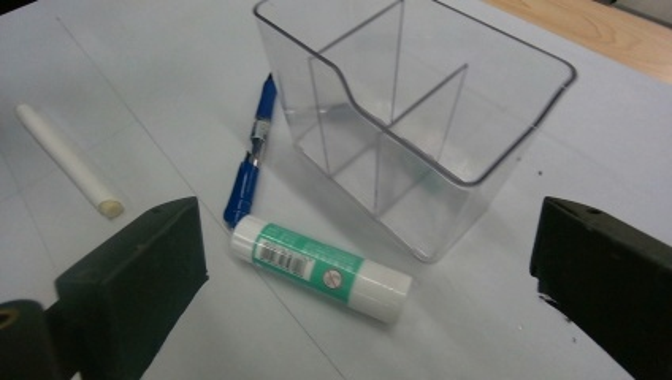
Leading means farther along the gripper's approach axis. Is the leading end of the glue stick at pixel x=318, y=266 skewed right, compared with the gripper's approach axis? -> No.
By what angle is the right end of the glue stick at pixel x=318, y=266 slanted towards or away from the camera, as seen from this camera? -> 13 degrees towards.
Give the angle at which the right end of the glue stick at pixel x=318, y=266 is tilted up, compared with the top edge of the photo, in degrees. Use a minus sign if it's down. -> -23
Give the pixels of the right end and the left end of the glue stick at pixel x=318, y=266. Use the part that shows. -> x=404, y=301 and x=234, y=231
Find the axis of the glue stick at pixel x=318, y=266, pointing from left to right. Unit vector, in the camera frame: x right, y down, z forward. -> [0.91, 0.32, -0.25]
